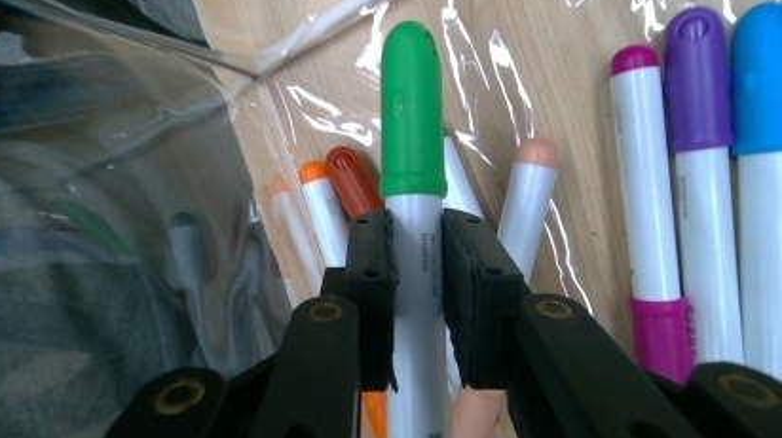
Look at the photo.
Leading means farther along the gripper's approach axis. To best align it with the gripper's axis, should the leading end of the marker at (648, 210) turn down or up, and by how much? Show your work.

Ends: upper (631, 46); lower (666, 379)
Axis, lower to upper (right, down, forward): (-0.11, -0.99, -0.03)
Fingers: (-0.03, -0.32, 0.95)
Result: Turn it 73° down

